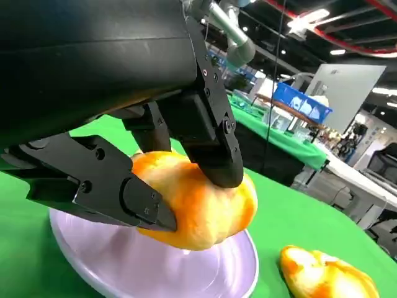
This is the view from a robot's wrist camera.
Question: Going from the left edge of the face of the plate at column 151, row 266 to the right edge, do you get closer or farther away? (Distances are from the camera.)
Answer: farther away

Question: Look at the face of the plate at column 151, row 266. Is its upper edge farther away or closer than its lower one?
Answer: farther away

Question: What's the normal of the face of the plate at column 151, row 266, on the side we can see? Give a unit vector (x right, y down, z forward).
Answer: (0.44, -0.85, -0.29)

